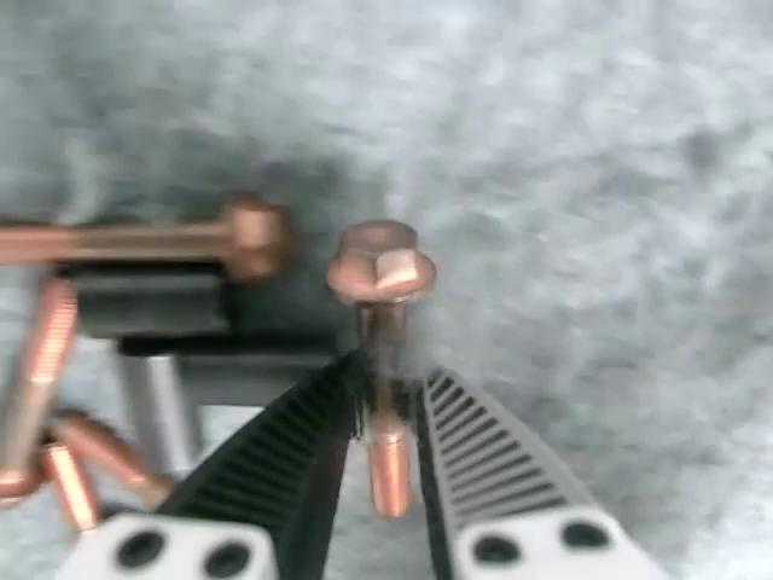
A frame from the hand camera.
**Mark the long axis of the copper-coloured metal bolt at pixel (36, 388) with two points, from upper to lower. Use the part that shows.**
(64, 279) and (7, 506)

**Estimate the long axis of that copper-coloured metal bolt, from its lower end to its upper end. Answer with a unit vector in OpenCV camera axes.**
(0.42, -0.84, -0.34)

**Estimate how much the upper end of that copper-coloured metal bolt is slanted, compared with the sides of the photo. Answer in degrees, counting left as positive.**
-14

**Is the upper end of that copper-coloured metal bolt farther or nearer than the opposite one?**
Nearer

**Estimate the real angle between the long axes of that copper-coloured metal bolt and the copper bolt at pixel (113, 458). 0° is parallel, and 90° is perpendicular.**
69 deg

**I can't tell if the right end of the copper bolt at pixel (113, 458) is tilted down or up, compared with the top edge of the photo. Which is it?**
Down

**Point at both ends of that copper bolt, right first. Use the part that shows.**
(165, 498) and (59, 416)

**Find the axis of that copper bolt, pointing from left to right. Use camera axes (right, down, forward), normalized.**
(0.69, 0.69, 0.22)

